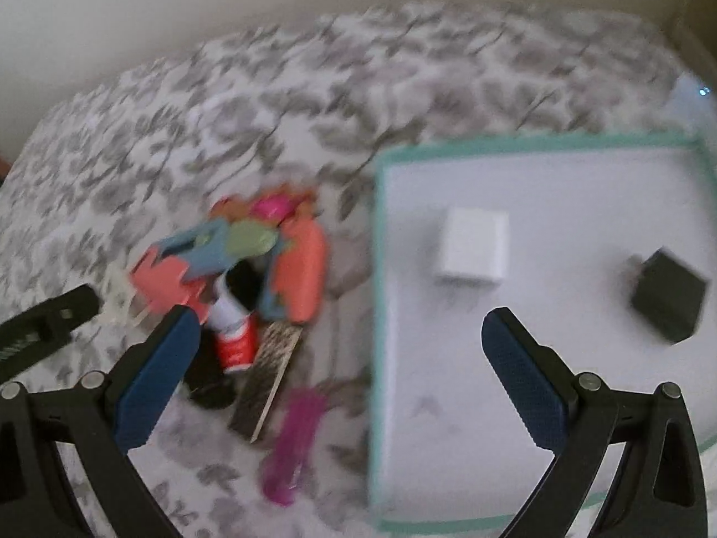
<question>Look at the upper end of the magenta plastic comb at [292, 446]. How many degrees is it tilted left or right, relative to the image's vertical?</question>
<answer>21° right</answer>
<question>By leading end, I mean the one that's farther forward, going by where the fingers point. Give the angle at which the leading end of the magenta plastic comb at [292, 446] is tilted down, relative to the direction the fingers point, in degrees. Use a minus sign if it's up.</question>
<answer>-47</answer>
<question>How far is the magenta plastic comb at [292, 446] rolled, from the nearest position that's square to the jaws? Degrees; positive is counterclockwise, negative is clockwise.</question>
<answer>-24</answer>
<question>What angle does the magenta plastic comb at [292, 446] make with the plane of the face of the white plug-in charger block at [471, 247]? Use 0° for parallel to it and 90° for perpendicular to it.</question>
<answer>3°</answer>
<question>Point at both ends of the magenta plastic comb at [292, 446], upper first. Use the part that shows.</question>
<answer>[314, 388] and [271, 502]</answer>
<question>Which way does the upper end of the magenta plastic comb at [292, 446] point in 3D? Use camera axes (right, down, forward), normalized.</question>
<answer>x=0.29, y=-0.90, z=0.32</answer>
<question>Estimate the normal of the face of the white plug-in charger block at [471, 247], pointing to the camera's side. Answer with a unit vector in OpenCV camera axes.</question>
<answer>x=-0.18, y=-0.32, z=-0.93</answer>
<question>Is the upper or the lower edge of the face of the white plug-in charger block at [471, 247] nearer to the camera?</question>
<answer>Lower</answer>
